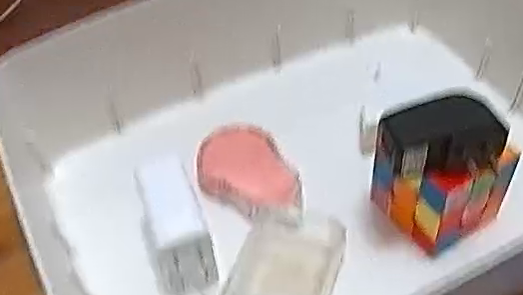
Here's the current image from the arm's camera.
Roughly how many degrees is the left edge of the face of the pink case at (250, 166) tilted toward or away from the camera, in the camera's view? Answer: 6 deg away from the camera
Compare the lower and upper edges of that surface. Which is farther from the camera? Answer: the upper edge
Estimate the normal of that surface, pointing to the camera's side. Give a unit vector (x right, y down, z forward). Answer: (-0.06, -0.65, -0.76)
